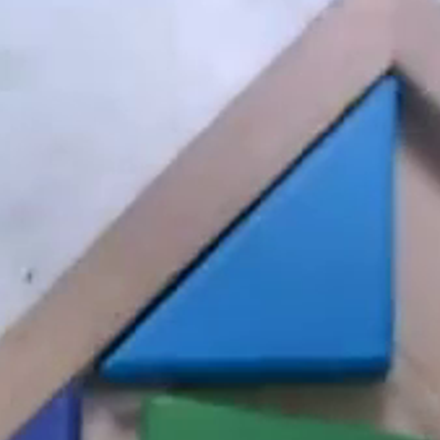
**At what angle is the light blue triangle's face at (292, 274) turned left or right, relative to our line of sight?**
4 deg right.

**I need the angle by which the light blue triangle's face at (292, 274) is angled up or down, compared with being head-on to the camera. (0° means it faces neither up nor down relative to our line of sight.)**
21 deg up.

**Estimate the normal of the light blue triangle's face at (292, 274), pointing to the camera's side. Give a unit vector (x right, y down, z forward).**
[0.00, -0.39, -0.92]

